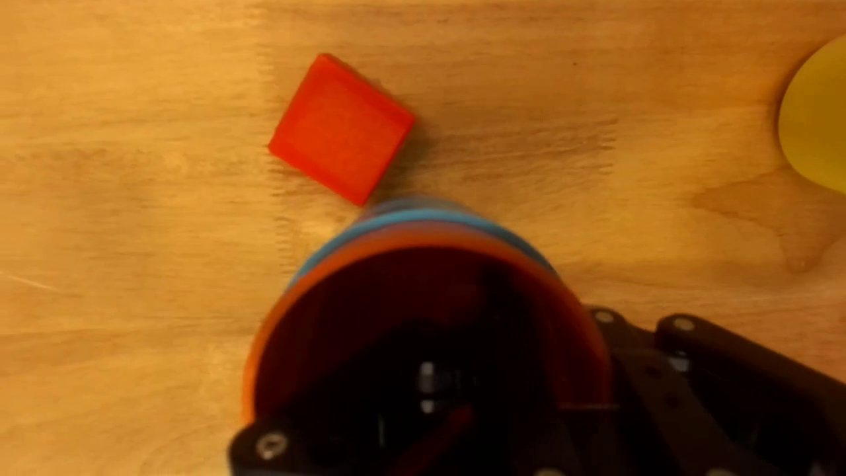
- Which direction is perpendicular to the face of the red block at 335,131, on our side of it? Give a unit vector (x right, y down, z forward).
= x=0.01, y=0.28, z=-0.96
